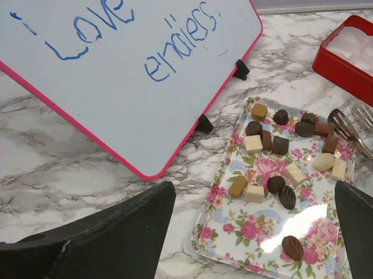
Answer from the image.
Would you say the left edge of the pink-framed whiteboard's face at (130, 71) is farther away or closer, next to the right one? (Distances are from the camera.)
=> Closer.
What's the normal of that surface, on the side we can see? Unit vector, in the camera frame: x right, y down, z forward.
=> x=0.59, y=-0.07, z=-0.81
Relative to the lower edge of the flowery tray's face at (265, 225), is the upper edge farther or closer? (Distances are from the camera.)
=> Farther.
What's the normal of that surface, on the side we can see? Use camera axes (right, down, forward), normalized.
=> x=-0.06, y=-0.55, z=-0.83
